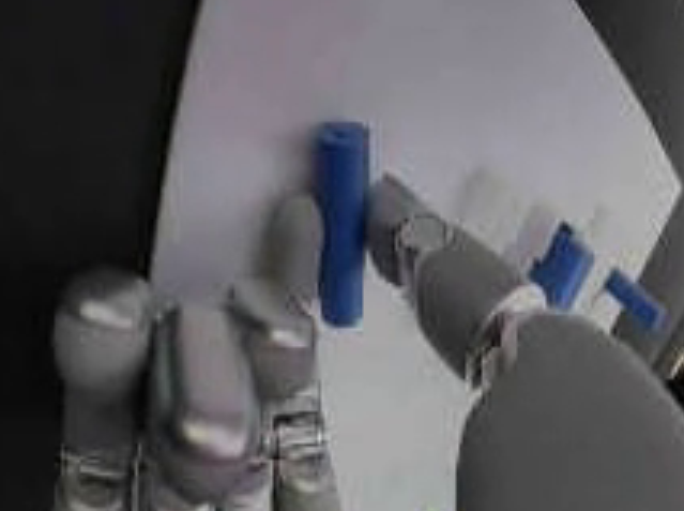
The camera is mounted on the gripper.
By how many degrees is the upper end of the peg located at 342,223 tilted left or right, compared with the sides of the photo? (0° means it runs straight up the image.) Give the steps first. Ends: upper 343,120; lower 342,326
Result: 0°
